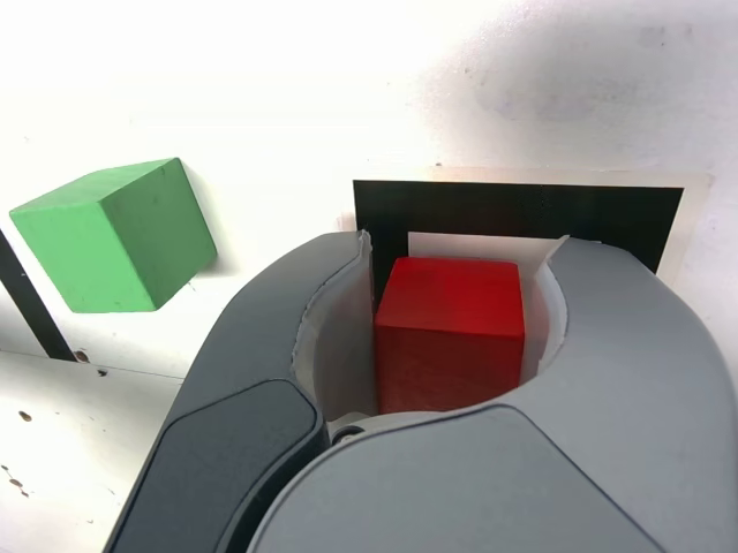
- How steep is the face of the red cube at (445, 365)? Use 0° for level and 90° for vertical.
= 10 degrees.
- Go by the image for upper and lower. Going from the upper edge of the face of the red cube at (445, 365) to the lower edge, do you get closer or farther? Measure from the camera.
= Farther.
